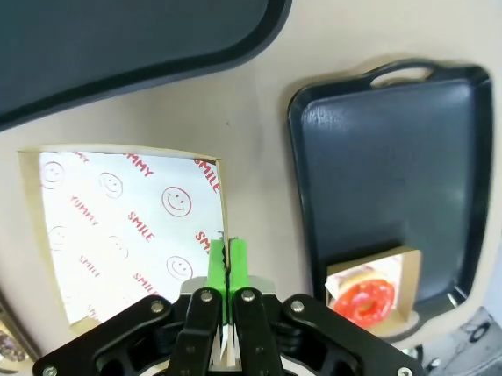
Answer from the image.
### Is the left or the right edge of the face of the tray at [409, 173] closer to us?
Left.

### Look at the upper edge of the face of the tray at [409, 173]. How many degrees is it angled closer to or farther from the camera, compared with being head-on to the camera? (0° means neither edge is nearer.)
21 degrees closer.

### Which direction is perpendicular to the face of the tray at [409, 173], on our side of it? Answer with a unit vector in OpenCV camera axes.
(0.09, 0.35, -0.93)

